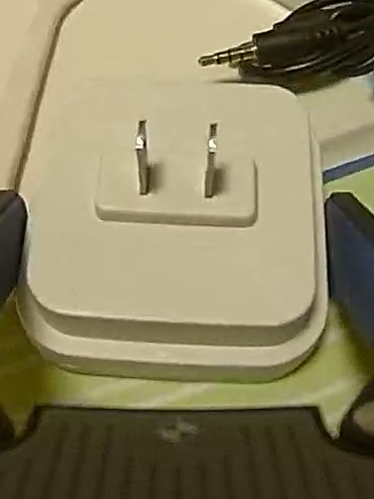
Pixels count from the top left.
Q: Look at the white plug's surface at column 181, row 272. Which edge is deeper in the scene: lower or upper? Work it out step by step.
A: Normal (right, down, forward): (0.02, -0.36, -0.93)
Result: upper
